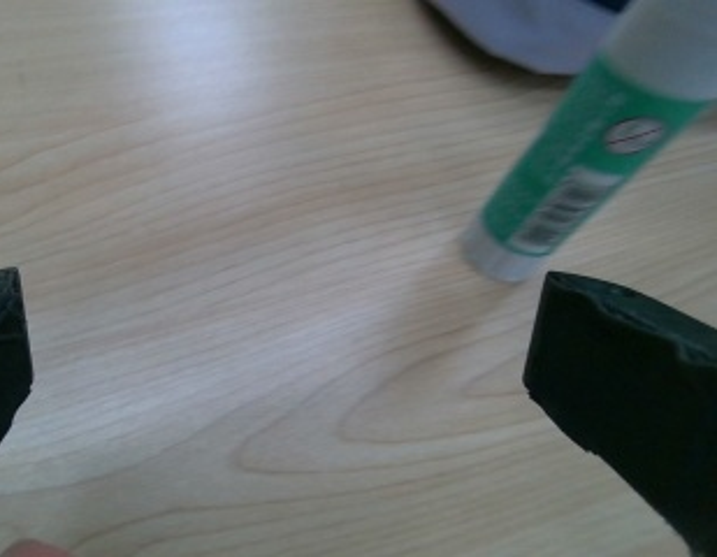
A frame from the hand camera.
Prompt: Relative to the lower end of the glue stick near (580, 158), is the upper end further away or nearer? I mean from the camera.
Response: Nearer.

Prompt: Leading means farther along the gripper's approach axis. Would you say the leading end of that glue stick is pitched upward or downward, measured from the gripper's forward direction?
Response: Downward.

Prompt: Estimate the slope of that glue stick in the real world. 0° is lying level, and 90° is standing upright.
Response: 86 deg.

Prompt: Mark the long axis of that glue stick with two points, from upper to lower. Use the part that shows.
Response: (715, 1) and (484, 274)

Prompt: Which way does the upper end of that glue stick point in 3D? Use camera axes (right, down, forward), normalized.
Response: [0.27, -0.58, -0.77]

